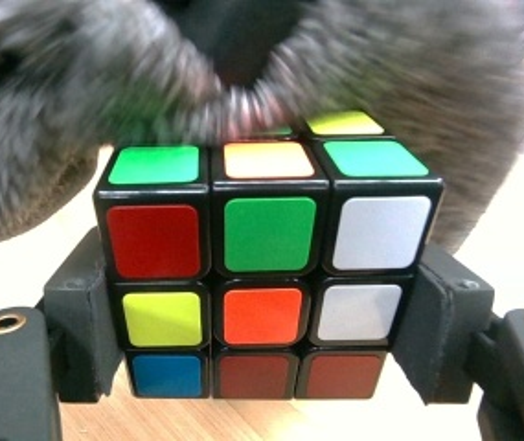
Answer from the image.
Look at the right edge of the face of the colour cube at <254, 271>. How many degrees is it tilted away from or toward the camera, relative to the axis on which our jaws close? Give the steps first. Normal (right, down, forward): (0.12, 0.51, -0.85)
Line between the fingertips: (0.99, 0.01, 0.12)
Result: 1 degree away from the camera
